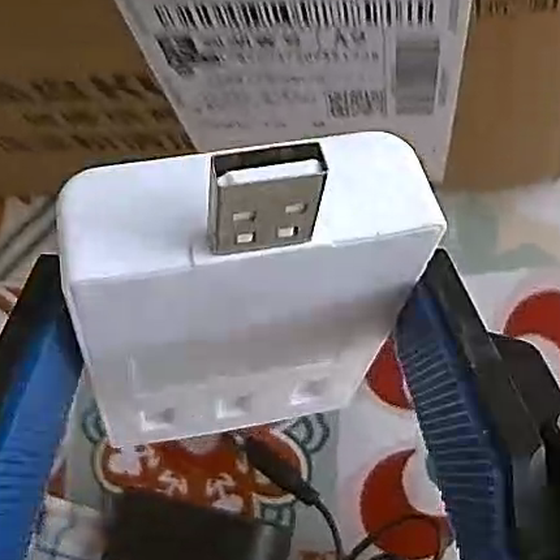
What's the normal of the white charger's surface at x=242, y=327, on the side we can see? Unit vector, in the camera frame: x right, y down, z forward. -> x=0.18, y=0.86, z=-0.48
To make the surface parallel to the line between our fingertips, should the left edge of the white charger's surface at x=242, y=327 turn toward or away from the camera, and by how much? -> Turn it away from the camera by 9 degrees
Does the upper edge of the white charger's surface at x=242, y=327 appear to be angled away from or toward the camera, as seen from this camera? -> Toward the camera
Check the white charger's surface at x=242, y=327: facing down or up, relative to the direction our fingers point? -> Down
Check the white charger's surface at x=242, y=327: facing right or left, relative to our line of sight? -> Right
